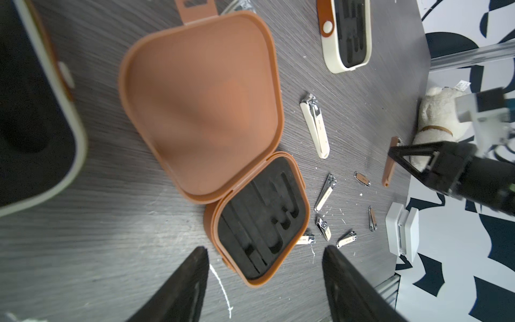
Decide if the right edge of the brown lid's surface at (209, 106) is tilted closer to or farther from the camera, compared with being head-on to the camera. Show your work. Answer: Normal (right, down, forward): [0.61, 0.24, -0.76]
Result: Farther from the camera
